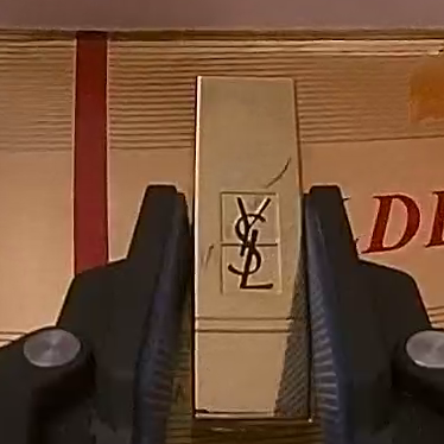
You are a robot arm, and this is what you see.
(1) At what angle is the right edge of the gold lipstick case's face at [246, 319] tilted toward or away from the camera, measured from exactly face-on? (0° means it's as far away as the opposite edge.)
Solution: 4° away
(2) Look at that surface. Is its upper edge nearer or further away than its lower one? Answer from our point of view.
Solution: further away
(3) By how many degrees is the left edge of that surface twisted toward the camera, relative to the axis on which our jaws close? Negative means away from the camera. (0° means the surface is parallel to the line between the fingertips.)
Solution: 3
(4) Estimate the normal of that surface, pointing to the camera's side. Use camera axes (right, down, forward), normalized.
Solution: (0.03, -0.33, -0.94)
